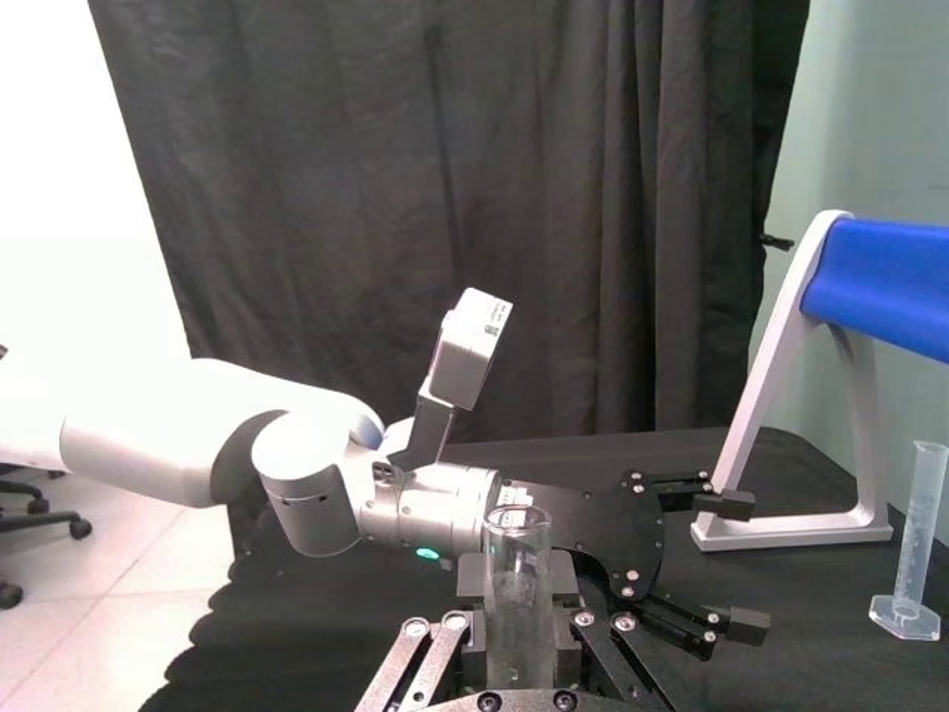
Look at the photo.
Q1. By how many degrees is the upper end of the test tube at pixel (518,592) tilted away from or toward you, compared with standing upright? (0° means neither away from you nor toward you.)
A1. Away from me by 29°.

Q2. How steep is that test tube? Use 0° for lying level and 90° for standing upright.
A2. 61°.

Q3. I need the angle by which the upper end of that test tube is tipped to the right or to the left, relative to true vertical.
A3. To the right by 2°.

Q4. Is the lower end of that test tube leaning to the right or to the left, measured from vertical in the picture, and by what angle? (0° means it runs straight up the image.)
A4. To the right by 1°.

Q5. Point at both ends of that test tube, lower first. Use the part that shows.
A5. (520,689) and (517,505)

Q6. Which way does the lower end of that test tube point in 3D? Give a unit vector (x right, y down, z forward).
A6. (0.01, 0.98, -0.22)

